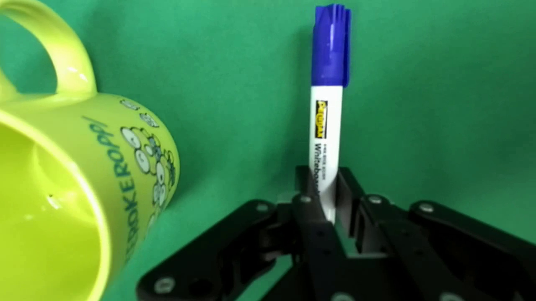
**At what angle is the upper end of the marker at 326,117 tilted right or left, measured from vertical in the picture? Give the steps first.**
Ends: upper 332,4; lower 321,221
Result: right by 3°

